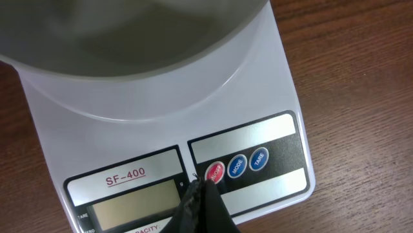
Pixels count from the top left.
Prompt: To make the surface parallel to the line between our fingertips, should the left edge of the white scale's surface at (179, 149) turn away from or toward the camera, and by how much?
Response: Turn it 6 deg away from the camera.

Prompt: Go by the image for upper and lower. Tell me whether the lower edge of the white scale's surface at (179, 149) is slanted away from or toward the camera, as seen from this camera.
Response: Away.

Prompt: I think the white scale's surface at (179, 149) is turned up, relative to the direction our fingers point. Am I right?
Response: Yes.

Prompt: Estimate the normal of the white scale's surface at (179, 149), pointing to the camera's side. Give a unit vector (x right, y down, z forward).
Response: (0.11, 0.07, -0.99)

